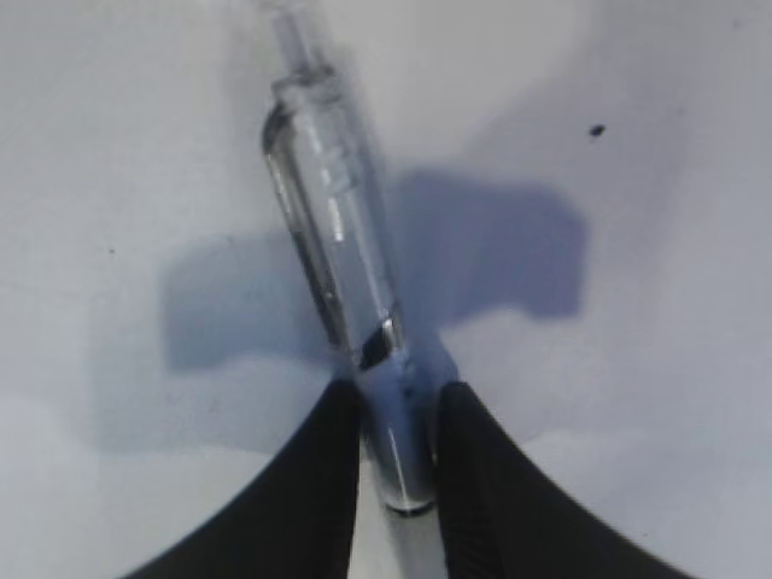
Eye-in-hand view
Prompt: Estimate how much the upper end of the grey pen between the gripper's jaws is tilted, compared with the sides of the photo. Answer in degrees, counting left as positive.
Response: 16

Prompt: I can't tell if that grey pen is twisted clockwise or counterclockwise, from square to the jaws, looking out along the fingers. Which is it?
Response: counterclockwise

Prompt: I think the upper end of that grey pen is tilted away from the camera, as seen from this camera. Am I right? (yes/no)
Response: no

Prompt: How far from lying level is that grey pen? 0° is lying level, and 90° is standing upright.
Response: 1°

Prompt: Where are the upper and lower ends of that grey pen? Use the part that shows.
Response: (272, 11) and (419, 512)

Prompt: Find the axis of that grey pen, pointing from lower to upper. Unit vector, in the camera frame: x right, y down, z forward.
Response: [-0.25, -0.91, -0.32]

